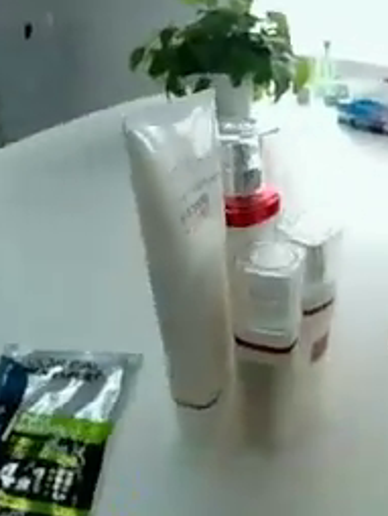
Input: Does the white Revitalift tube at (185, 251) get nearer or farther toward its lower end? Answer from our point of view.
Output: farther
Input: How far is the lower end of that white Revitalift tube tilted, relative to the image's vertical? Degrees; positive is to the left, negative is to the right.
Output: -7
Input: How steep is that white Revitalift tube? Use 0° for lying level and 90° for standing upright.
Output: 88°
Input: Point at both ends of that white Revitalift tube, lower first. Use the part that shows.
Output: (207, 407) and (166, 96)
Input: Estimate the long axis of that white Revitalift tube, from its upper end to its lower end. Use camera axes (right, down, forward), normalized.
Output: x=0.11, y=0.88, z=0.47
